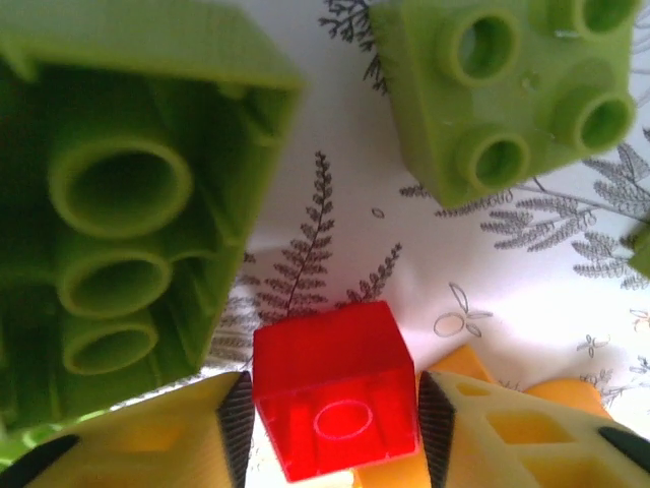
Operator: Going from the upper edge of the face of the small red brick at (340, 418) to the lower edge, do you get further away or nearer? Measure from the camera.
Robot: further away
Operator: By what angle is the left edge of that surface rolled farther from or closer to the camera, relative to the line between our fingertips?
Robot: closer by 8 deg
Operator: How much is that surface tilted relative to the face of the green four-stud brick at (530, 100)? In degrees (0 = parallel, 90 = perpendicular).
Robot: 7 deg
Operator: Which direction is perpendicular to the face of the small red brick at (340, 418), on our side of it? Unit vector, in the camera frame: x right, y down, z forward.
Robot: x=0.12, y=0.38, z=-0.92
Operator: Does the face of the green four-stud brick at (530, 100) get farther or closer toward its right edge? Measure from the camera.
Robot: farther
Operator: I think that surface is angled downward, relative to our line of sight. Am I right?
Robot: yes
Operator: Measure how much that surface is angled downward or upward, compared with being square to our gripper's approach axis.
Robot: down by 3 deg
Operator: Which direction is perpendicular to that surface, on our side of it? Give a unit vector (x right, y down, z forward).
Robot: x=0.13, y=0.48, z=-0.87
